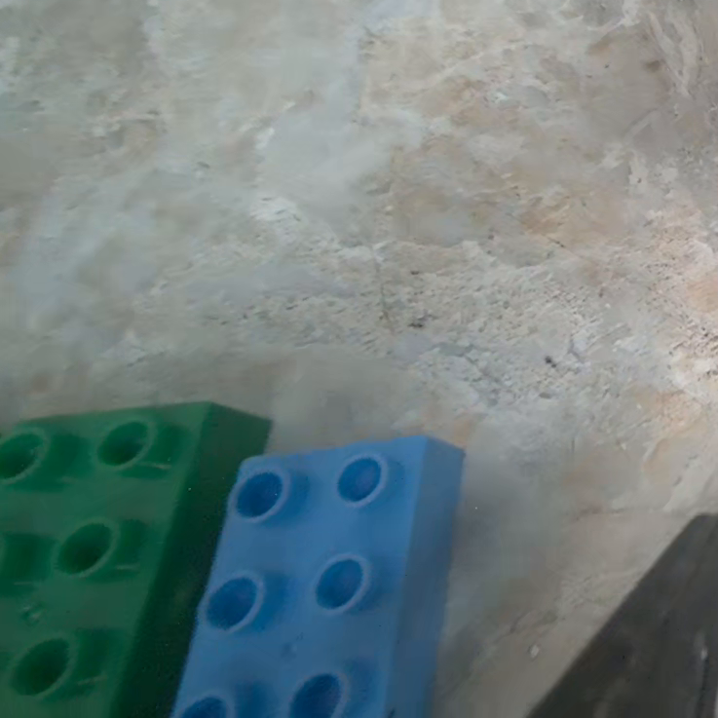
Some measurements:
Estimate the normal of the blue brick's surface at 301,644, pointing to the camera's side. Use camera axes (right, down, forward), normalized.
(-0.42, -0.31, -0.85)

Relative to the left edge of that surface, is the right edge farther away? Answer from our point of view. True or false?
False.

